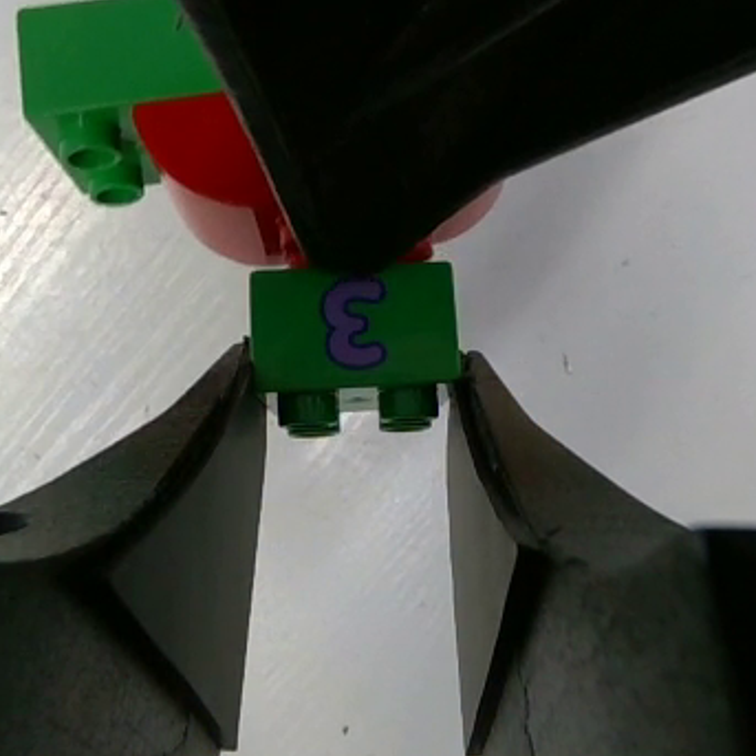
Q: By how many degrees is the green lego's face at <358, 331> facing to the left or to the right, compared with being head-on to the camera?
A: 2° to the left
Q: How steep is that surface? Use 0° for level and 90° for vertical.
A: 19°
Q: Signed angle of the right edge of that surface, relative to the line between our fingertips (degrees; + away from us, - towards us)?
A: 1
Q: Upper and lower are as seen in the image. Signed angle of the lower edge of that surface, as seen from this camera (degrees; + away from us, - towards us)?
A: -5
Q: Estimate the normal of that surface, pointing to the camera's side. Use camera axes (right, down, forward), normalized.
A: (0.00, -0.04, -1.00)
